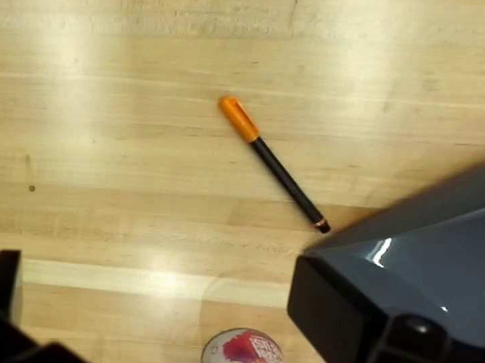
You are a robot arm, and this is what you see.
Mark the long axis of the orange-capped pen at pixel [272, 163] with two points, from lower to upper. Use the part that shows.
[327, 232] and [221, 97]
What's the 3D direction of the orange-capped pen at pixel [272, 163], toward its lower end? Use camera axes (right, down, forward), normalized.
(0.57, 0.75, 0.35)
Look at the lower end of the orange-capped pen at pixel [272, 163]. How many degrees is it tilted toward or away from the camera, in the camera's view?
21° away.
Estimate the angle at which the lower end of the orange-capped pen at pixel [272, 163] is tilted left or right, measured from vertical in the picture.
38° right.
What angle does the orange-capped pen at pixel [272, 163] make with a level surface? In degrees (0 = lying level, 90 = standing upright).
1°.
